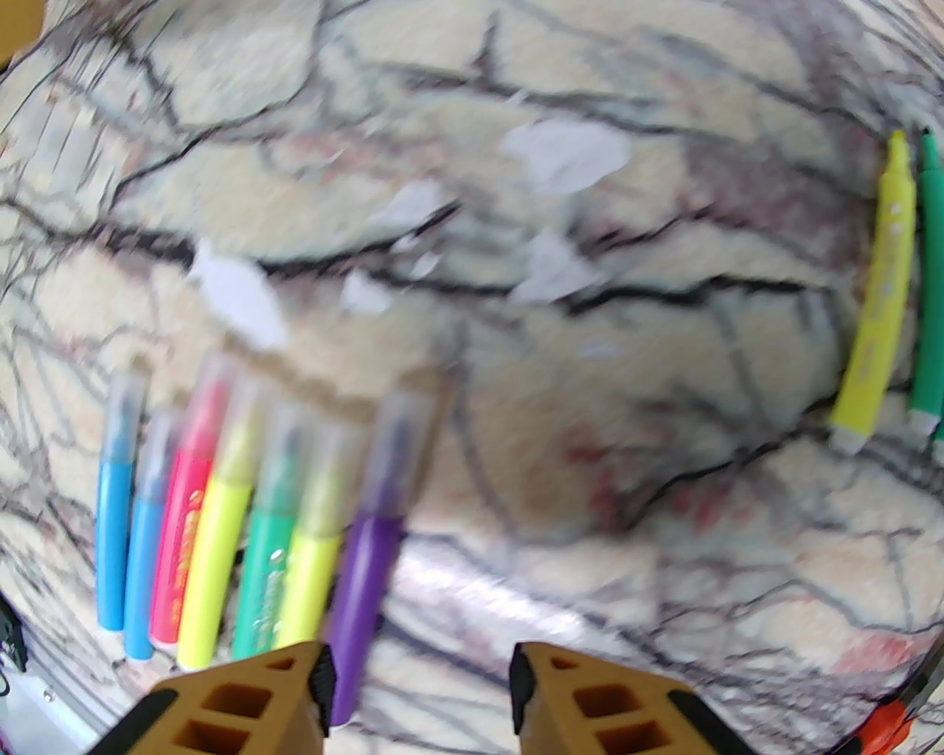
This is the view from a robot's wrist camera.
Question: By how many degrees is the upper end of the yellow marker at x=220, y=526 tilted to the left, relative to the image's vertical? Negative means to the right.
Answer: -13

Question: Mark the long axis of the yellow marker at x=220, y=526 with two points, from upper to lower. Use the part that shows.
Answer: x=259, y=379 and x=193, y=672

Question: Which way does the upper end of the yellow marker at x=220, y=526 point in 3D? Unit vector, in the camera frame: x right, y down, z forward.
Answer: x=0.35, y=-0.93, z=-0.06

